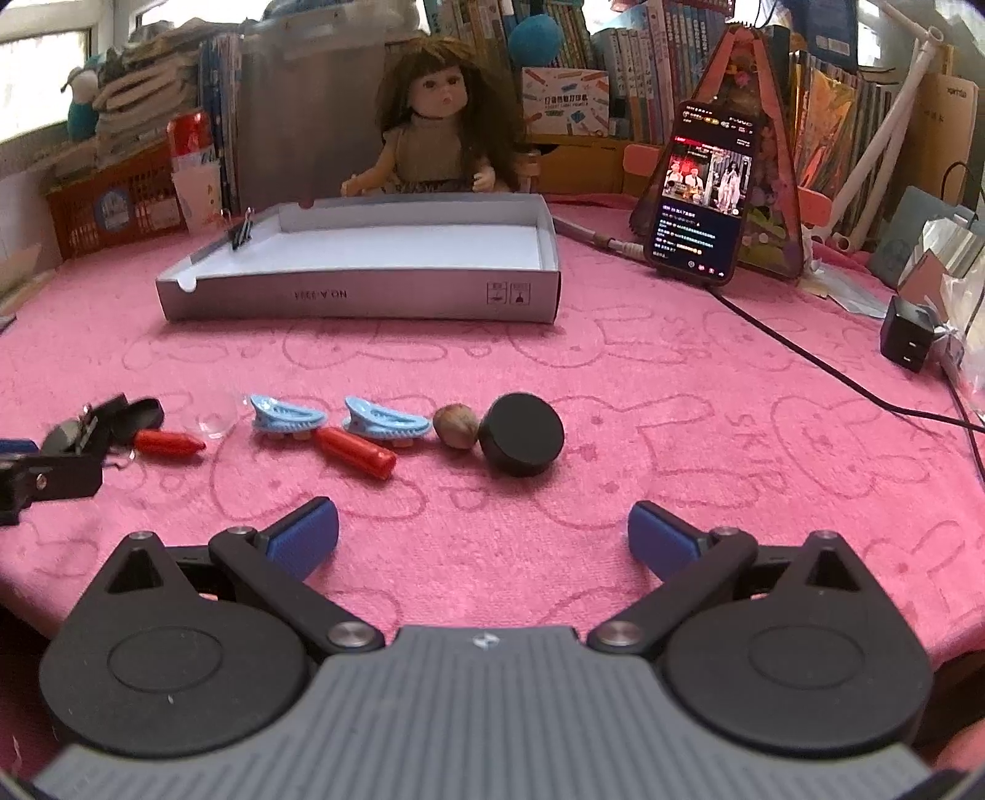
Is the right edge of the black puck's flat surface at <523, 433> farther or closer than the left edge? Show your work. Normal (right, down, forward): (0.30, -0.51, -0.81)
Result: Farther.
